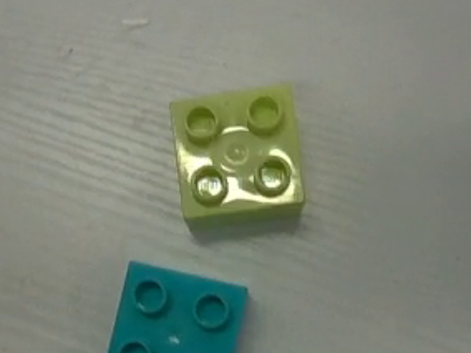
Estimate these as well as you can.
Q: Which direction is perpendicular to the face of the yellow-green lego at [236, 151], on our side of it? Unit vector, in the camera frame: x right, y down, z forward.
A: x=-0.02, y=-0.21, z=-0.98
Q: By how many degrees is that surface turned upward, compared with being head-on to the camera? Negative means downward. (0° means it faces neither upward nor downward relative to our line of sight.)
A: 14
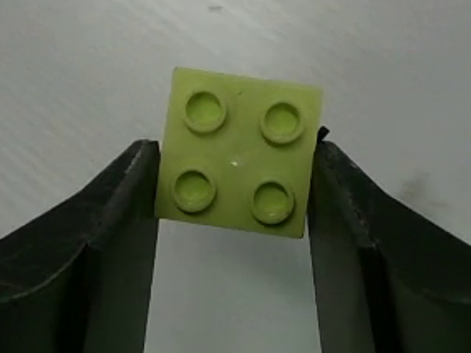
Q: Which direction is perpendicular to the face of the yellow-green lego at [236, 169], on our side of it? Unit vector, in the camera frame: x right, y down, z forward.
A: x=-0.03, y=0.14, z=-0.99
